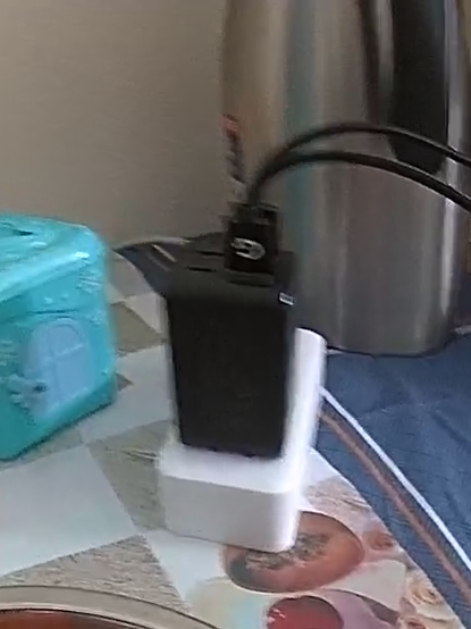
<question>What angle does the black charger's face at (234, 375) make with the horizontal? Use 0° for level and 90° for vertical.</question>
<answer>89 degrees</answer>
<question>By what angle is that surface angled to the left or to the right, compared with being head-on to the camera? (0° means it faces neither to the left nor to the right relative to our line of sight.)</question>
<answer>9 degrees to the left</answer>
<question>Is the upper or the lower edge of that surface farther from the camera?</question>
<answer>The lower edge</answer>
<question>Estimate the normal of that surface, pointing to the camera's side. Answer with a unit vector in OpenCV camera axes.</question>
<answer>[-0.13, 0.47, -0.87]</answer>
